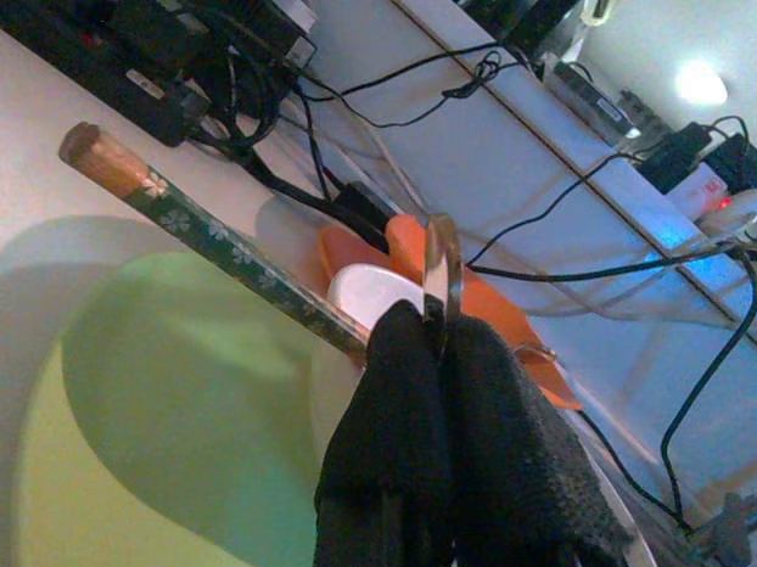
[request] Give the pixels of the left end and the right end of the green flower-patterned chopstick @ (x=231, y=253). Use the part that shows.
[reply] (x=67, y=134) and (x=365, y=351)
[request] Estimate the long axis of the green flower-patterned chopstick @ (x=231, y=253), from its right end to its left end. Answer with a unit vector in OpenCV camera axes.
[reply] x=-0.59, y=-0.53, z=-0.61
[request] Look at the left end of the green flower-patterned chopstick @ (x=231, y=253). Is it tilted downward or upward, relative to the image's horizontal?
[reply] Upward.
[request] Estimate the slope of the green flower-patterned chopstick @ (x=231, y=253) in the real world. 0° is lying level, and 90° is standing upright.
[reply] 14 deg.
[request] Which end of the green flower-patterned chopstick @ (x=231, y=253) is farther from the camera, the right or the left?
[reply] The right end.
